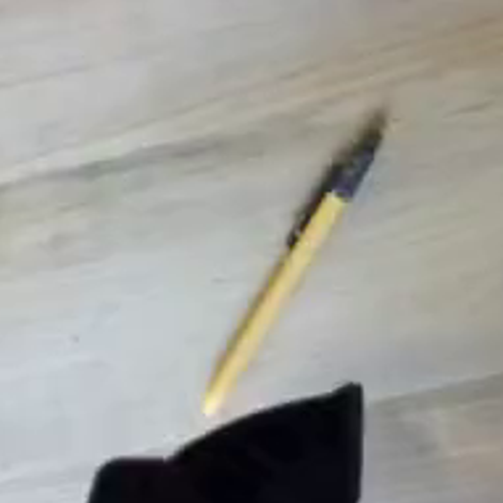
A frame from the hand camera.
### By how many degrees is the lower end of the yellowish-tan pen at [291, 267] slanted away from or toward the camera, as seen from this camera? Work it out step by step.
Ends: lower [202, 412]; upper [381, 120]
Axis, upper to lower (right, down, forward): (-0.52, 0.85, -0.02)
Result: 2 degrees toward the camera.

